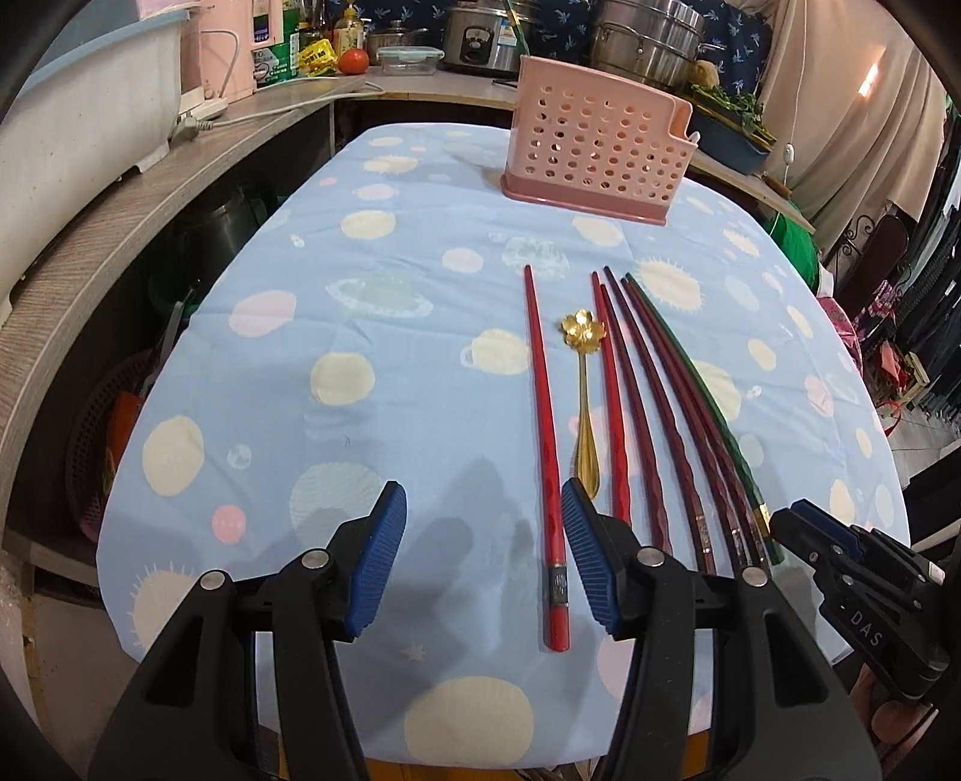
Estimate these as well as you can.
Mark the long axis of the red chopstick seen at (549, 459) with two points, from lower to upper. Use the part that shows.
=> (559, 651) and (526, 265)
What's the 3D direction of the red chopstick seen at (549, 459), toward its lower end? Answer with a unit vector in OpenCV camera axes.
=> [0.00, 0.83, -0.56]
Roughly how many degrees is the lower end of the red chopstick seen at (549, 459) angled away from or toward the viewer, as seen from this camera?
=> 31° toward the viewer
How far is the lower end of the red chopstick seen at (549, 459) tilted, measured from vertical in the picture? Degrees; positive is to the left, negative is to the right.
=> -5
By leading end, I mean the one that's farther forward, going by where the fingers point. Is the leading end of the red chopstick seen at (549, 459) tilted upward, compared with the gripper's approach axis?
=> yes
